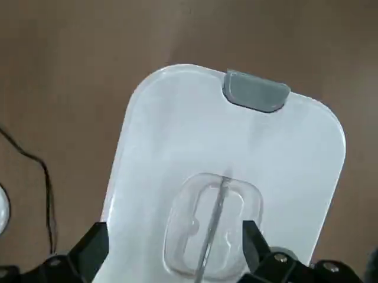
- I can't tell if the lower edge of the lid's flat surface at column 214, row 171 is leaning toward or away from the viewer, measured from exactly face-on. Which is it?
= Away from the viewer.
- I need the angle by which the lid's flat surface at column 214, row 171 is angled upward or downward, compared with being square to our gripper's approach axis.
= Downward by 2°.
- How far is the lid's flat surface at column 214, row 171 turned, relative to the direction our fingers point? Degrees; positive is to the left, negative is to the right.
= -2
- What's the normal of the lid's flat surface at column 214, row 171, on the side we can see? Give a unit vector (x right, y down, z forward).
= (0.03, 0.14, -0.99)
